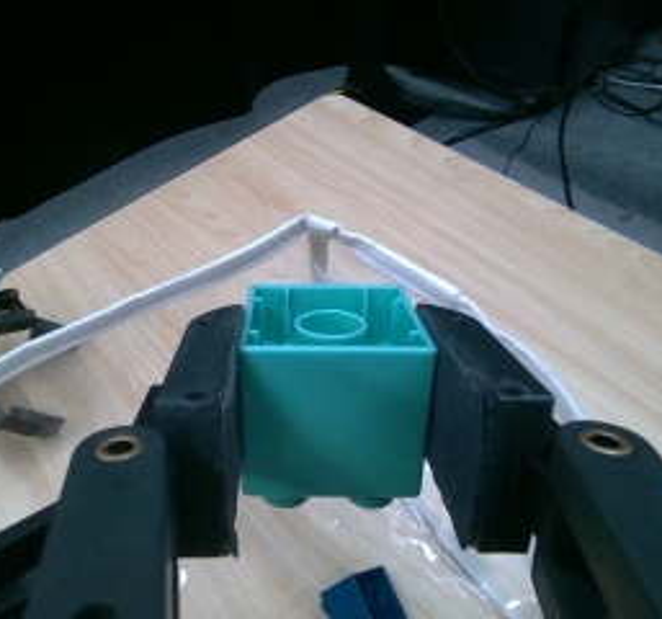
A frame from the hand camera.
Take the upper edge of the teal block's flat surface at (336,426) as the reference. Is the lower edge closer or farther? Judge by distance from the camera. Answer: Farther.
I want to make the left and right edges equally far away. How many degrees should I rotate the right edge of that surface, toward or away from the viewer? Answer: Turn it 3° toward the viewer.
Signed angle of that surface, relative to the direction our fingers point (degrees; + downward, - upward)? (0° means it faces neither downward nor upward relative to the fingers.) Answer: 0
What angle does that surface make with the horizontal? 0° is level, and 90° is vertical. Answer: 58°.
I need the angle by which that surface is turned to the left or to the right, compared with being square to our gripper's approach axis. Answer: 3° left.
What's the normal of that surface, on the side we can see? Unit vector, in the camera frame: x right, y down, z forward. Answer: x=0.04, y=0.31, z=-0.95
